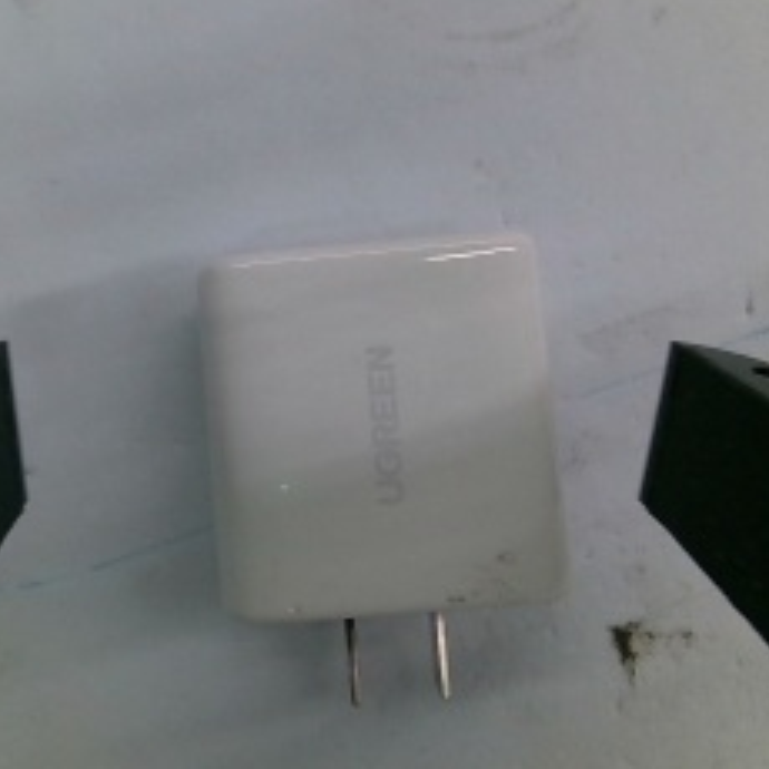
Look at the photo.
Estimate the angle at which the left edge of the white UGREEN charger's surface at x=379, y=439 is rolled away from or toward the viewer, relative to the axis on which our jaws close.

4° away

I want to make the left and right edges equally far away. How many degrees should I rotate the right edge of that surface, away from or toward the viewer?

Turn it 5° toward the viewer

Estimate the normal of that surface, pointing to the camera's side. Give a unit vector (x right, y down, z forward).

x=0.10, y=-0.04, z=-0.99

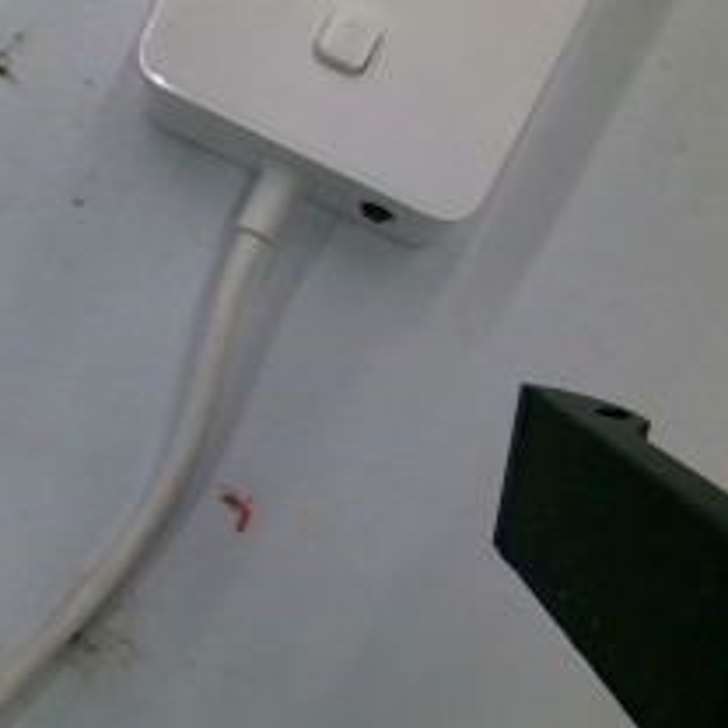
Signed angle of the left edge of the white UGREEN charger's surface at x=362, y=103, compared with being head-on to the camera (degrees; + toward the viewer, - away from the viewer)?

11

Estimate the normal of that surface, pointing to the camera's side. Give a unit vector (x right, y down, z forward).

x=0.20, y=-0.02, z=-0.98

